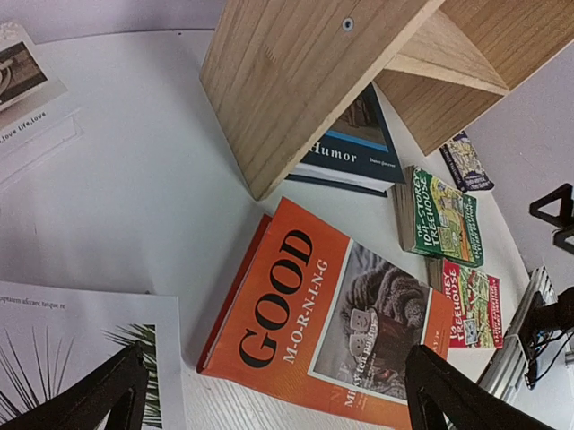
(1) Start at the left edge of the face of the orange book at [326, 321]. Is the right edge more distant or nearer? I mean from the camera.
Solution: More distant
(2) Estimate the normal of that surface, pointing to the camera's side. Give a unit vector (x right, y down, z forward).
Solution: [0.42, -0.36, -0.83]
